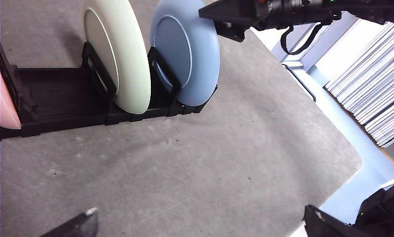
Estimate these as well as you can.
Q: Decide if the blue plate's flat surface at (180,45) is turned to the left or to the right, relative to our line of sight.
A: left
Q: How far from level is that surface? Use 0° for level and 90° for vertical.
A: 75 degrees
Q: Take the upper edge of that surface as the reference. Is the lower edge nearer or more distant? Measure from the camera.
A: more distant
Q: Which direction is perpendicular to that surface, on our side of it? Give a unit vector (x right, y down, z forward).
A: (-0.83, 0.26, -0.50)
